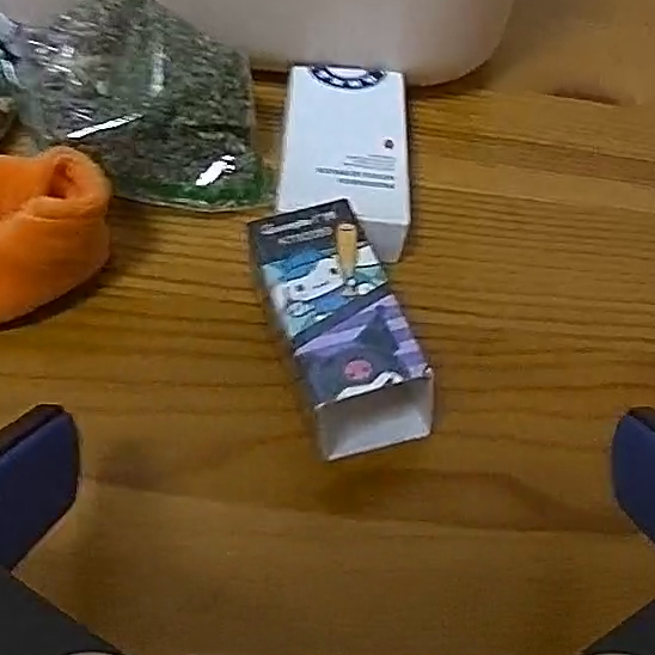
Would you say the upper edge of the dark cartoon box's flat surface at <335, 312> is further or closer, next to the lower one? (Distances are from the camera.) further
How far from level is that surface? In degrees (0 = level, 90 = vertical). 4 degrees
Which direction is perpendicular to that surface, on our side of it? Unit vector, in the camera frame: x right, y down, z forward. [0.00, -0.60, -0.80]
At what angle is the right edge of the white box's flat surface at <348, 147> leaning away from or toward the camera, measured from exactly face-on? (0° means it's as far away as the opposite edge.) away by 6 degrees
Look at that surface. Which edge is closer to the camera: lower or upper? lower
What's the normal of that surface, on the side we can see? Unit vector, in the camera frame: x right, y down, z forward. [0.05, -0.62, -0.78]
